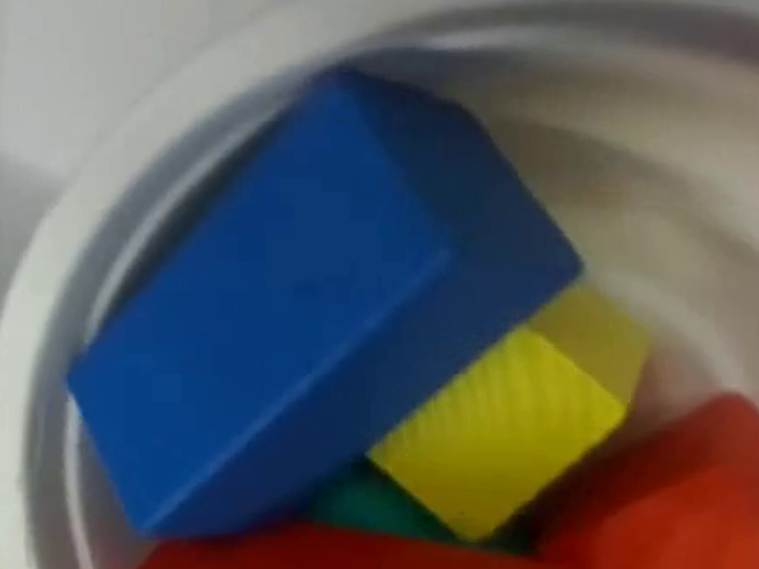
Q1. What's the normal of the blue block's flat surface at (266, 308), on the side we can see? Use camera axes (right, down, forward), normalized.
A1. x=-0.36, y=-0.21, z=-0.91

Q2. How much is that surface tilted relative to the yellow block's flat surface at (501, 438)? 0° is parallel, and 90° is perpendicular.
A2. 35°.

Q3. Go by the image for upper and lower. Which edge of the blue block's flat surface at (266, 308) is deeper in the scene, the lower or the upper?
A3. Upper.

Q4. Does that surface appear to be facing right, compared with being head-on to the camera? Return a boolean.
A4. False

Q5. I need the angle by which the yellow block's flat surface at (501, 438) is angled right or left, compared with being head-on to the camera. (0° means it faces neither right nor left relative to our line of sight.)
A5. Left by 1°.

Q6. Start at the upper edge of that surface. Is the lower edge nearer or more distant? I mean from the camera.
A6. More distant.

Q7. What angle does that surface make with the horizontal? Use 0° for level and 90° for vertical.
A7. 9°.

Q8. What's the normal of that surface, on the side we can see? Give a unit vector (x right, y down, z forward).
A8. x=-0.09, y=0.32, z=-0.94

